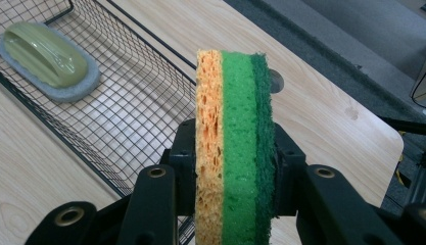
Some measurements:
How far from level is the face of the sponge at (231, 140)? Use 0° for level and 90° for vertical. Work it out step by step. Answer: Normal (right, down, forward): (-0.03, -0.16, -0.99)
Up: (0.18, -0.36, -0.92)
Result: 17°
